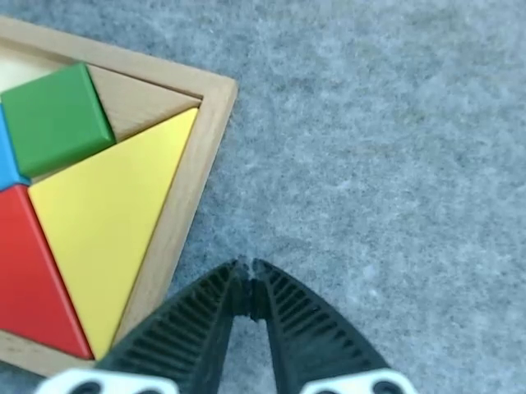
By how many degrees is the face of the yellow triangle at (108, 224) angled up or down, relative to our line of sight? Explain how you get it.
Normal (right, down, forward): (-0.02, -0.19, -0.98)
Result: up by 8°
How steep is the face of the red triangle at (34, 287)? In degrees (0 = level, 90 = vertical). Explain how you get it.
Normal (right, down, forward): (-0.06, -0.16, -0.98)
Up: (-0.04, -0.20, -0.98)
Result: 2°
